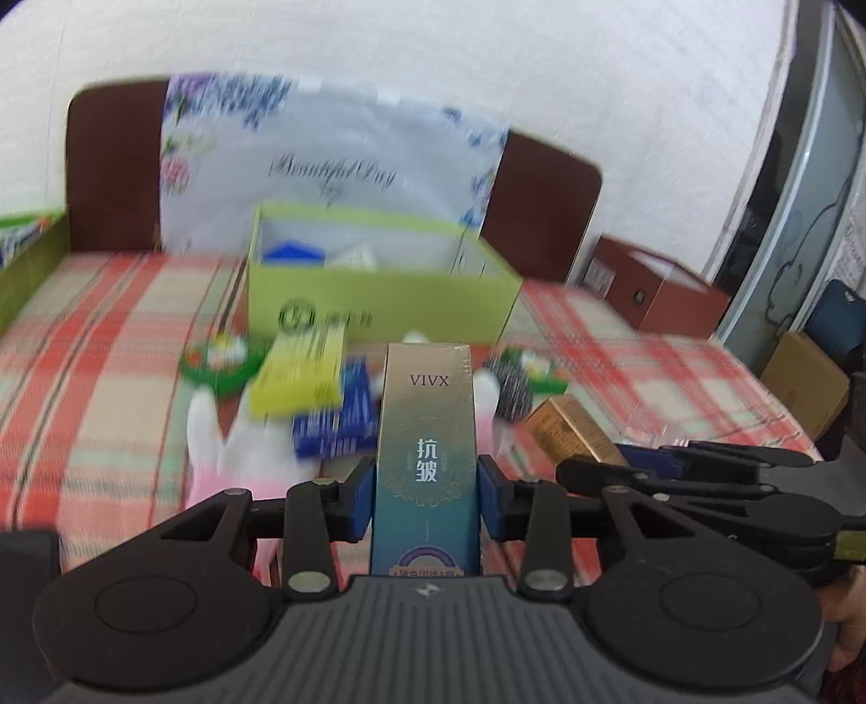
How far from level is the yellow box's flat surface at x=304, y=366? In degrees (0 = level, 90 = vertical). 22°
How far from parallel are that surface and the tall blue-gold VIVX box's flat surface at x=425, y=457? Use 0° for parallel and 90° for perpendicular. 25°
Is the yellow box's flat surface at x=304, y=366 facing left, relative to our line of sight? Yes
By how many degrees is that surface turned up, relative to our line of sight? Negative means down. 67
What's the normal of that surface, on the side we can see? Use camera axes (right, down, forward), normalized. x=-0.07, y=-0.92, z=-0.39
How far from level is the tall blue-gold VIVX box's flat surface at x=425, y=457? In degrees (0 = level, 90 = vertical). 18°
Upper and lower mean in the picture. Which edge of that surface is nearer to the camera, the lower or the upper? The lower edge
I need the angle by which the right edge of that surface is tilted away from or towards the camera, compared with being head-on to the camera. 1° away from the camera
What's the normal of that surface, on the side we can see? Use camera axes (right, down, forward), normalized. x=0.02, y=-0.68, z=-0.73
